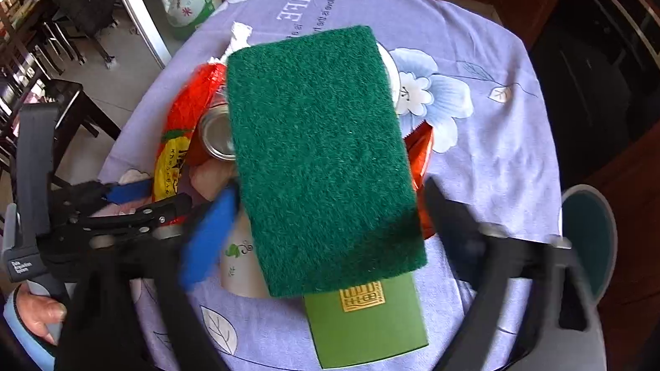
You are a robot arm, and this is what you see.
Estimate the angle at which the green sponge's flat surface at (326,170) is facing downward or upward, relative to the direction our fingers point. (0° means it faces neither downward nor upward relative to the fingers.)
Upward by 27 degrees.
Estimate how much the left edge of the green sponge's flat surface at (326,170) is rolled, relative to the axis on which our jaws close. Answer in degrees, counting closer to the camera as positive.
-1
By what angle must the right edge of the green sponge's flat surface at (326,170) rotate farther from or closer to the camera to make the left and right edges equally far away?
Turn it farther from the camera by 1 degree.
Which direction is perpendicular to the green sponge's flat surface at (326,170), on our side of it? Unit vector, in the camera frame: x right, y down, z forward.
(-0.01, 0.08, -1.00)
